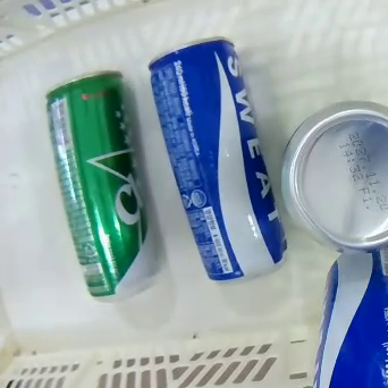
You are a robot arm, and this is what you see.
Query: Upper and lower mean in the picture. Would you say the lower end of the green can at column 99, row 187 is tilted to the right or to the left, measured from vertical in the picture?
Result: to the right
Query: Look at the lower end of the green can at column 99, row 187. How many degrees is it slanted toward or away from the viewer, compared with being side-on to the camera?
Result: 0 deg
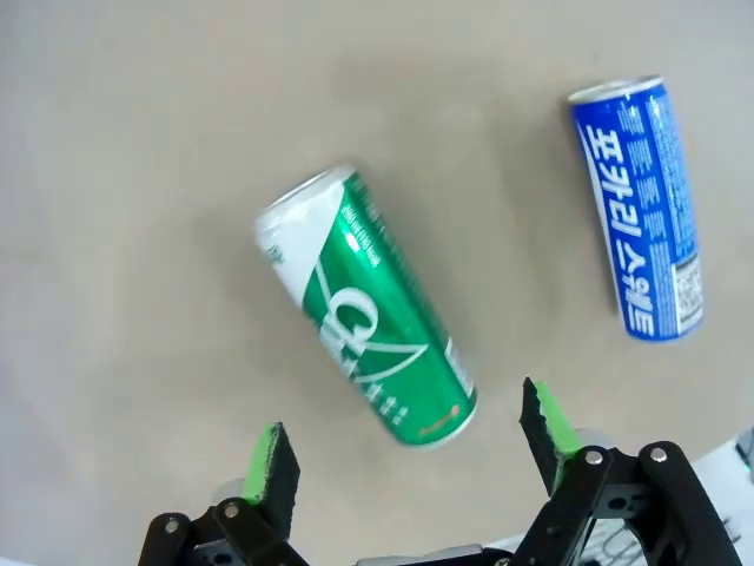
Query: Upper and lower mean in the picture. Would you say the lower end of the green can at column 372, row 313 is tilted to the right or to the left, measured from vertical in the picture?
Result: to the right
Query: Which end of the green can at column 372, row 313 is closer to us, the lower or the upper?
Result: the upper end
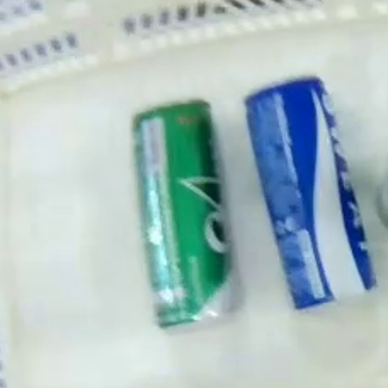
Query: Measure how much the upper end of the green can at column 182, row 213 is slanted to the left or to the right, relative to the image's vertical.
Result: to the left by 7 deg
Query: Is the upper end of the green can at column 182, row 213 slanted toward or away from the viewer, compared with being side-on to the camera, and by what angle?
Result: away from the viewer by 9 deg
